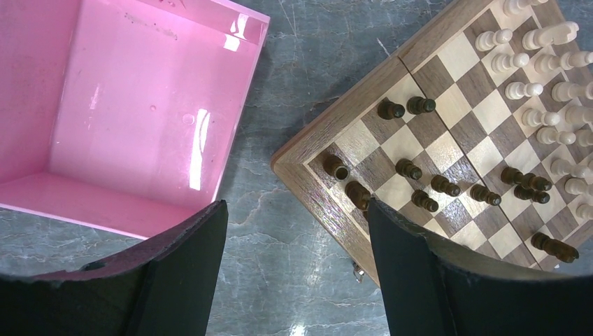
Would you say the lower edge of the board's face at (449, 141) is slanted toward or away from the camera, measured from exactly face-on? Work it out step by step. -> Normal (right, down, forward): x=0.12, y=0.21, z=-0.97
Result: Away
